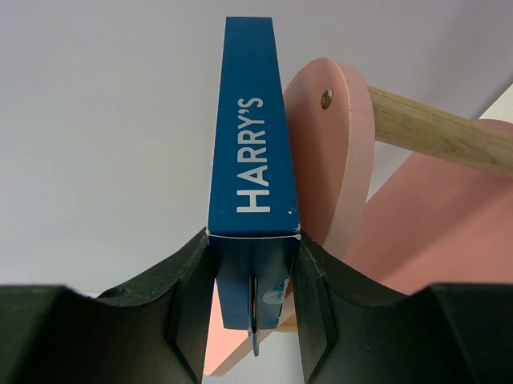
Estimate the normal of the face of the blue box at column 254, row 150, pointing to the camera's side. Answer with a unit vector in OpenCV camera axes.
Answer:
[0.02, -0.63, -0.77]
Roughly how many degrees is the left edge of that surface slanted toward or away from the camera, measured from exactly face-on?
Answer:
Toward the camera by 1 degree
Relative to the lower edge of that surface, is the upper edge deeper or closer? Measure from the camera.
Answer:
Deeper
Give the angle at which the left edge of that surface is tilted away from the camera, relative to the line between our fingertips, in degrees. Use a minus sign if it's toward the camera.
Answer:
0
